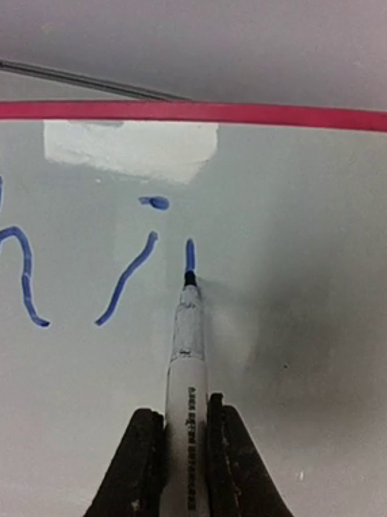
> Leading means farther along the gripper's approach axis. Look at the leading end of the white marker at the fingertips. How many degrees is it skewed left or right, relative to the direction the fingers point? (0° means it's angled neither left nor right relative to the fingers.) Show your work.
Ends: upper (x=190, y=271); lower (x=183, y=516)
Axis, lower to upper (right, down, forward): x=0.00, y=-0.45, z=0.89
Fingers: x=-0.02, y=-0.57, z=0.82
Result: 2° right.
